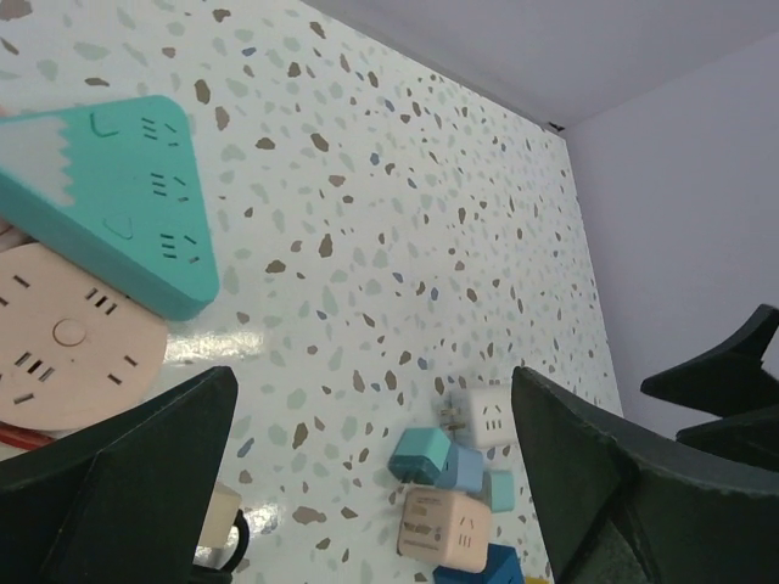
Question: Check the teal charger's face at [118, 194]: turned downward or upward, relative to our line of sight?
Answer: Up

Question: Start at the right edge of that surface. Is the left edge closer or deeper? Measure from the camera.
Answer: Closer

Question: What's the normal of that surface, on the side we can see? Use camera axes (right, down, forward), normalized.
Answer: [0.75, -0.39, -0.54]

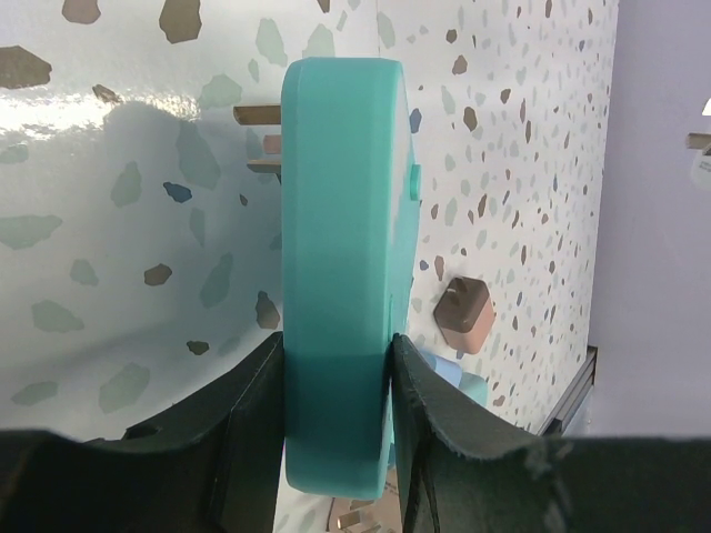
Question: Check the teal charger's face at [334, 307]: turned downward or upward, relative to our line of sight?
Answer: Down

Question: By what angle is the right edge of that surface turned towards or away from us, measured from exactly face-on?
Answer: Towards by 3°

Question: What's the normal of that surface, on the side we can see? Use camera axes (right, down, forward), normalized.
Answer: [-0.01, 0.18, -0.98]

